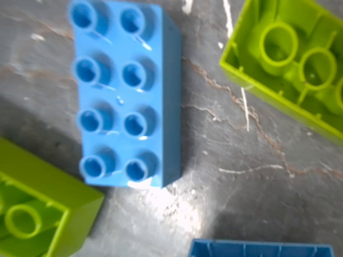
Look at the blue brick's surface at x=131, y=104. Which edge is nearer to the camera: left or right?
right
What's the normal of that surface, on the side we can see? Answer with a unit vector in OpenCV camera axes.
[-0.41, -0.01, -0.91]
